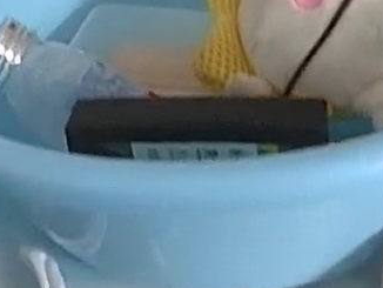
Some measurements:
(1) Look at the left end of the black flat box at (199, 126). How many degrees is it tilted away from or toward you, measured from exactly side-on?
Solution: Away from me by 11 degrees.
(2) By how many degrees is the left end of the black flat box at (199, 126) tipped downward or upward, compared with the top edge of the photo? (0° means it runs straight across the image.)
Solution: Downward by 1 degree.
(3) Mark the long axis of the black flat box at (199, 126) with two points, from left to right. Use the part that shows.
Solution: (65, 129) and (333, 125)
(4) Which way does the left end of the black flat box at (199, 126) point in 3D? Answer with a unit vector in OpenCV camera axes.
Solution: (-0.98, 0.01, 0.20)
